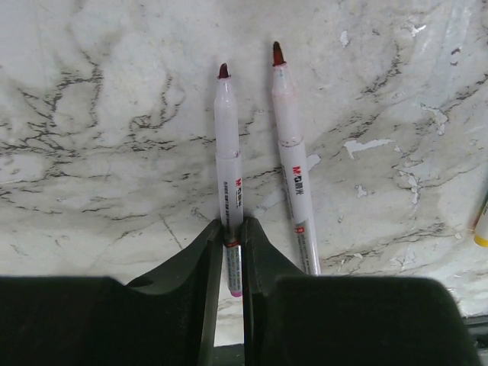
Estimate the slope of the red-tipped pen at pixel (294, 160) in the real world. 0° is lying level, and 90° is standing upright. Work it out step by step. Ends: lower (312, 275); upper (274, 41)
Axis, upper to lower (right, down, forward): (0.23, 0.77, 0.60)
Up: (0.04, 0.63, -0.78)
Result: 2 deg
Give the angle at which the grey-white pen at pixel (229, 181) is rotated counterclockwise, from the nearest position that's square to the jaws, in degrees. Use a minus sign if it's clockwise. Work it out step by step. Ends: upper (223, 63); lower (236, 297)
Axis, lower to upper (right, down, forward): (-0.02, -0.81, -0.59)
Fingers: (0.00, -0.76, 0.65)
Result: 1
